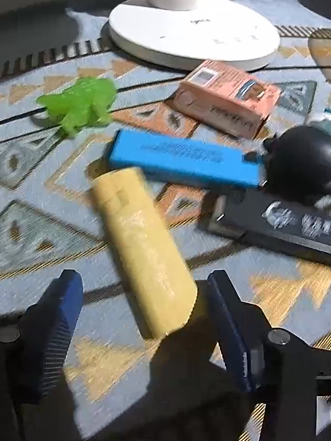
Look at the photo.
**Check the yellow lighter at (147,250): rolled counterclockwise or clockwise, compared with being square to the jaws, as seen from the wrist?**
CCW

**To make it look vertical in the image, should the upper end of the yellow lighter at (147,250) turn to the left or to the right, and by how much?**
turn it 25 degrees right

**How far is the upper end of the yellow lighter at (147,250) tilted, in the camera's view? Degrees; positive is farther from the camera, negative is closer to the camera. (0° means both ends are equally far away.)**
17

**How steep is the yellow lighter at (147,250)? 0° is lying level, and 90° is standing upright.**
5 degrees

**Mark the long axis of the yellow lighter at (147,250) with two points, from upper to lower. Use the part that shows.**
(111,171) and (184,328)

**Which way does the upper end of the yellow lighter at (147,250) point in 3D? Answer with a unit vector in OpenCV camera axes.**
(-0.43, -0.84, 0.33)

